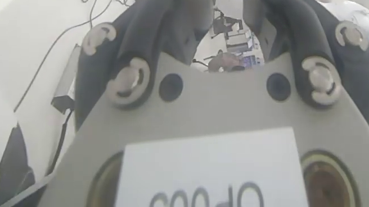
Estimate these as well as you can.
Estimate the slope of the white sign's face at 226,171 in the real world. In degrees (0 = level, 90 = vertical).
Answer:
83°
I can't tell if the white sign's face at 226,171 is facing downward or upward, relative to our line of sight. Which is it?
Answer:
Upward
